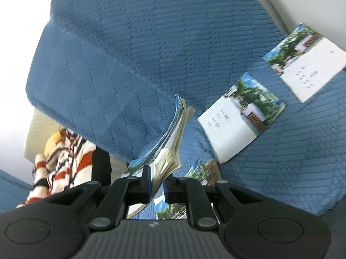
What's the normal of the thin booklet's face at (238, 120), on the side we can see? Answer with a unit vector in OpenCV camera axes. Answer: (-0.75, -0.40, -0.53)
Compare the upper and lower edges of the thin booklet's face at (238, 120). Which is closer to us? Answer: Lower
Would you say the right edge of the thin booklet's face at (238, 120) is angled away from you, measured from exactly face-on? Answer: No
